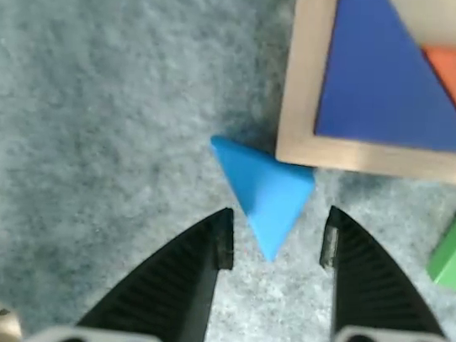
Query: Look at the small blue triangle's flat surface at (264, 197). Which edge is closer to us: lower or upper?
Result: upper
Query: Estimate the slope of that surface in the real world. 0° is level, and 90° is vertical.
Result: 4 degrees
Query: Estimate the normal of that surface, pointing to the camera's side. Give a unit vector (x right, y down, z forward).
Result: (-0.18, 0.43, -0.89)
